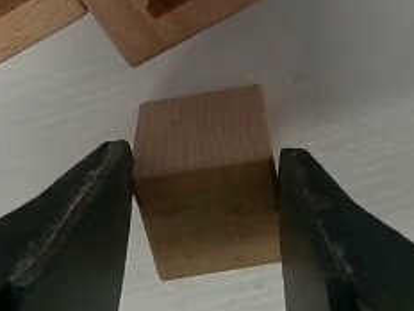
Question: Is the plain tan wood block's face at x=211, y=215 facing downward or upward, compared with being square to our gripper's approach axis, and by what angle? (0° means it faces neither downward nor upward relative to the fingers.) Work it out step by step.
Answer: Normal (right, down, forward): x=-0.02, y=0.60, z=-0.80
Fingers: x=0.03, y=-0.84, z=0.55
Result: Up by 20°

